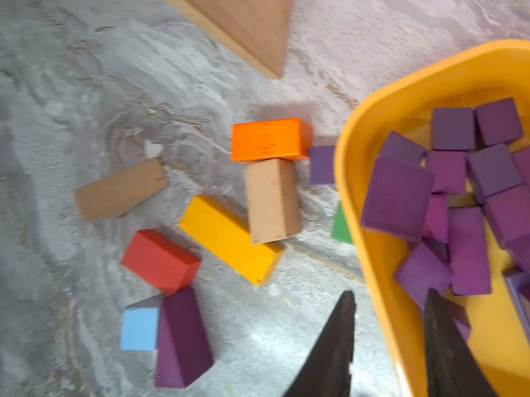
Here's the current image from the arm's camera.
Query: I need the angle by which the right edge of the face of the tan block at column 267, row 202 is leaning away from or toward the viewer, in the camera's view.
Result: toward the viewer by 29 degrees
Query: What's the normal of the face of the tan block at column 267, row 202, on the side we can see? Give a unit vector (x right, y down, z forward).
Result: x=-0.49, y=-0.01, z=-0.87
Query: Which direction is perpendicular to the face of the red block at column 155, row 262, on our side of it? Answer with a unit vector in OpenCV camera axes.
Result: x=-0.51, y=0.01, z=-0.86
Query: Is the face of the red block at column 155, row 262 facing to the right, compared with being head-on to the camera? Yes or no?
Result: no
